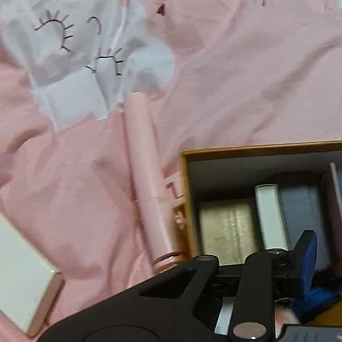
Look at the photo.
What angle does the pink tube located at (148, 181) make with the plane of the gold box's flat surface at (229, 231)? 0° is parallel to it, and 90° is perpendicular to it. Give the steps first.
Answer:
Ends: upper (134, 92); lower (171, 269)
Axis, lower to upper (right, down, forward): (-0.21, -0.82, 0.53)
Other normal: (-0.22, -0.40, -0.89)
Result: 6°
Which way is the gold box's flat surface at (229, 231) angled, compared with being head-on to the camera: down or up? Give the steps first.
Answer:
Normal (right, down, forward): (-0.22, -0.40, -0.89)
Result: up
